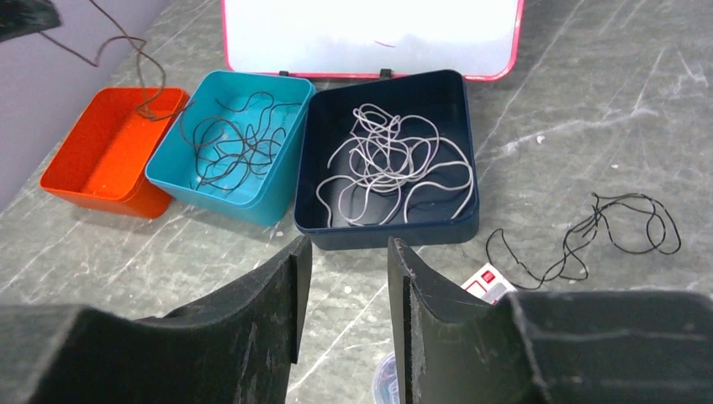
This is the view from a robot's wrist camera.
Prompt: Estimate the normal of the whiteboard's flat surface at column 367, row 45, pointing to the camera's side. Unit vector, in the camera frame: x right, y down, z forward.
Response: [-0.44, 0.25, -0.86]

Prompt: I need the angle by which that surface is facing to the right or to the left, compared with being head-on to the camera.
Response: to the left by 25 degrees

